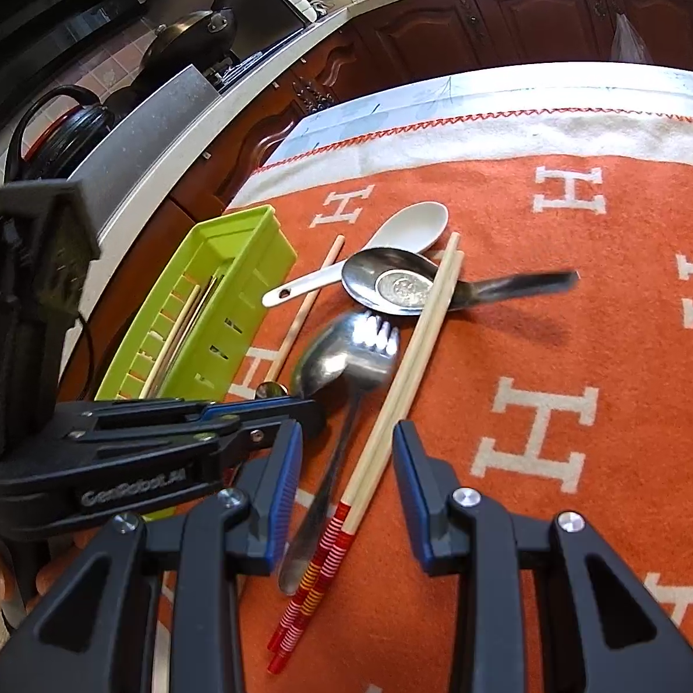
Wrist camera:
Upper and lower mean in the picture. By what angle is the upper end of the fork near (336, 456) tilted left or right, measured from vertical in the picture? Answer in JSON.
{"direction": "right", "degrees": 20}

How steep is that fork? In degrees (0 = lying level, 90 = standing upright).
4°

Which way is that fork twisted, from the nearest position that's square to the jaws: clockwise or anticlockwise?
clockwise

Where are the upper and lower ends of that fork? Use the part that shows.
(385, 316) and (285, 593)

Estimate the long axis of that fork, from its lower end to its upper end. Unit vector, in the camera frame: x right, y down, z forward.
[0.33, -0.91, 0.27]

